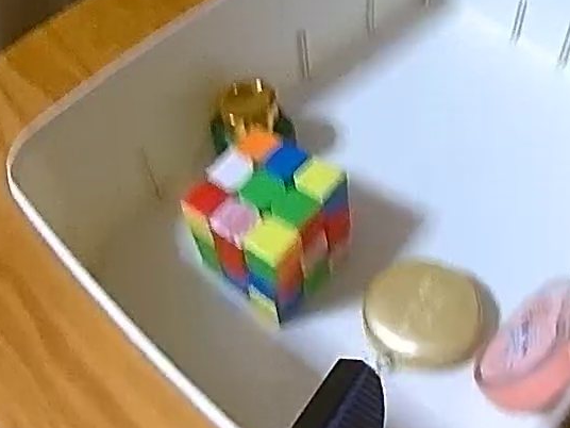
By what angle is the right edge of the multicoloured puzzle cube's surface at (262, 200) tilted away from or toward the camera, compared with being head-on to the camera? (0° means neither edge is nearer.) 10° toward
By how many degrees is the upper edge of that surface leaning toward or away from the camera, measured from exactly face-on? 37° away
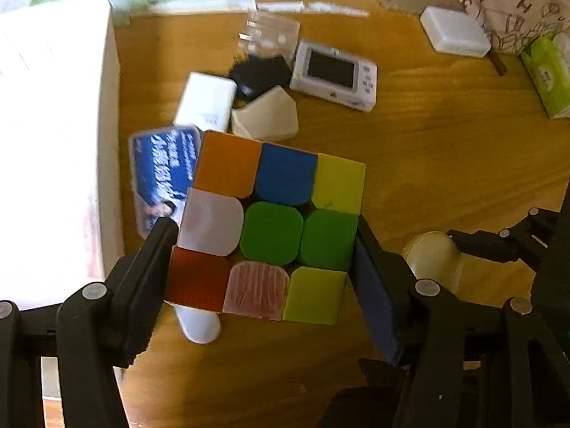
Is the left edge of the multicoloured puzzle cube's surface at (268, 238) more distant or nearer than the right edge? nearer
